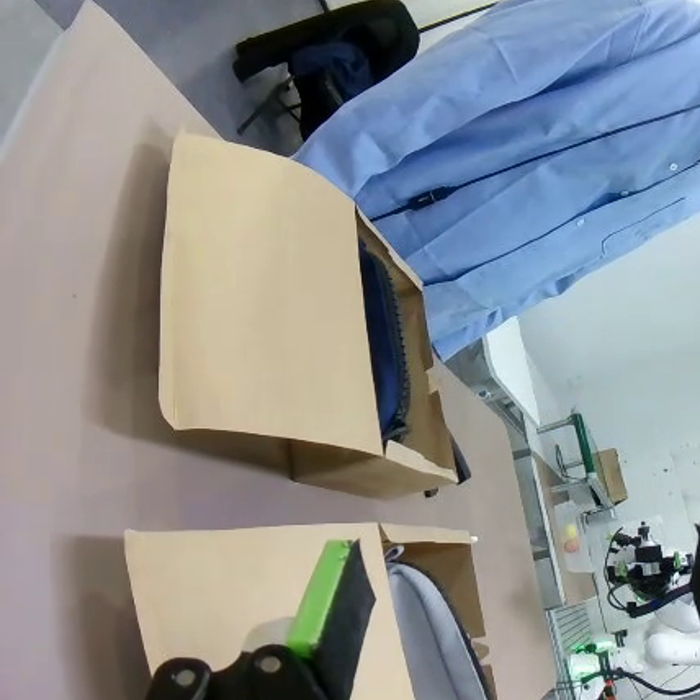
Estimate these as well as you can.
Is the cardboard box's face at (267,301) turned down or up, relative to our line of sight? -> Up
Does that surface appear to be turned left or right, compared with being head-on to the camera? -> Right
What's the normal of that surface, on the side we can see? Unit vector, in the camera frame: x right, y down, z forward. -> x=0.69, y=-0.37, z=-0.62
